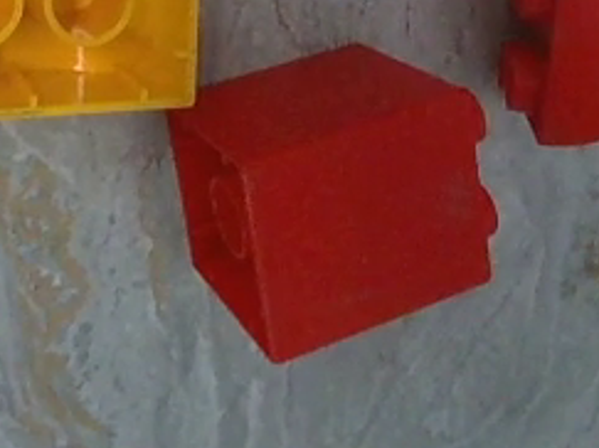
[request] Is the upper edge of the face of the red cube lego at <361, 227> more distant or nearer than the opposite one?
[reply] nearer
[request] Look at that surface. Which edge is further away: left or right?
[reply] the right edge
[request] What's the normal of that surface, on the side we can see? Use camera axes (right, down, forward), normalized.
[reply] [0.45, 0.36, -0.82]
